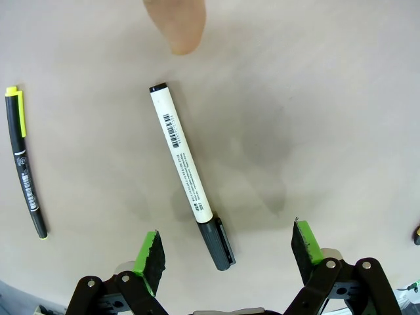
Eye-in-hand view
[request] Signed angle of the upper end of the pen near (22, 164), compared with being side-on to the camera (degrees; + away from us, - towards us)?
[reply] -26
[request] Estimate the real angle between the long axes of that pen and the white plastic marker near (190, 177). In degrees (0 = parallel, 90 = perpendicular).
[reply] 24 degrees
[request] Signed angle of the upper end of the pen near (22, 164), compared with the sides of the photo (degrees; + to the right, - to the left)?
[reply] -12
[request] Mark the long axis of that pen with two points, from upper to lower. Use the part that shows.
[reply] (12, 86) and (44, 239)
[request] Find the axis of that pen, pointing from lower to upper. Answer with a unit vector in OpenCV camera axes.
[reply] [0.13, -0.90, -0.41]
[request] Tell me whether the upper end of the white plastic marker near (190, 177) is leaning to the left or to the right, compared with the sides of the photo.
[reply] to the left
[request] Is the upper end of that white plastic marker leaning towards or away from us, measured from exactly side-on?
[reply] towards us
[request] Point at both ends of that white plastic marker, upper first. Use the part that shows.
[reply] (156, 85) and (226, 269)
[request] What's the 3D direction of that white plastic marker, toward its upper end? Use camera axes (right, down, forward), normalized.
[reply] [-0.29, -0.89, -0.36]
